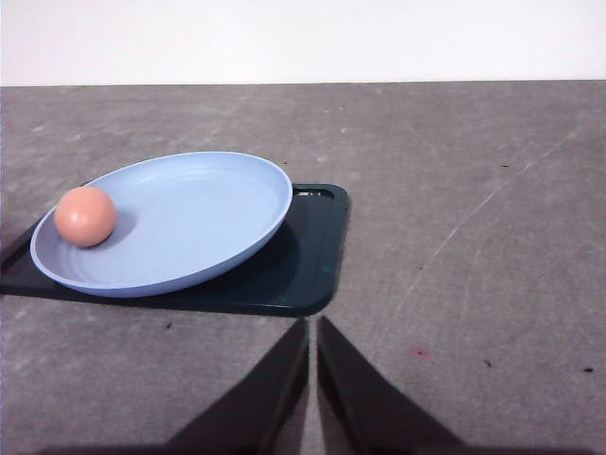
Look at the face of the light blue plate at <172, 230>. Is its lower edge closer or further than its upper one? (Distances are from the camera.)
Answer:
closer
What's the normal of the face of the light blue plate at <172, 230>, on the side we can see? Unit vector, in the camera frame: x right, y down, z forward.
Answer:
[-0.06, -0.80, -0.60]
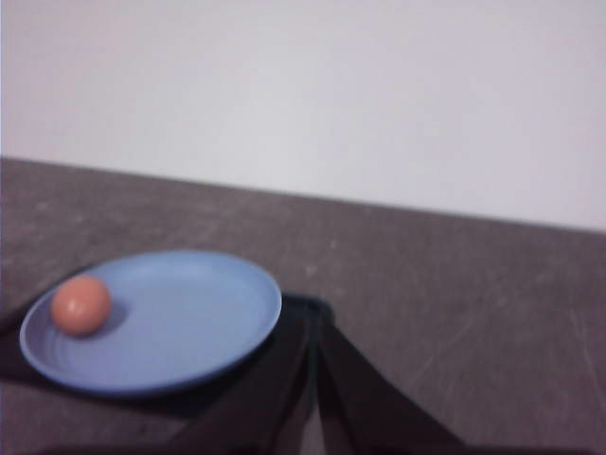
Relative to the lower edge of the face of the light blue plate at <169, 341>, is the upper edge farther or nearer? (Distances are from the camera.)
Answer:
farther
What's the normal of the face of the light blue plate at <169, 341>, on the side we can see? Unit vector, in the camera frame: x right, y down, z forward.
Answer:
[0.06, -0.91, -0.41]
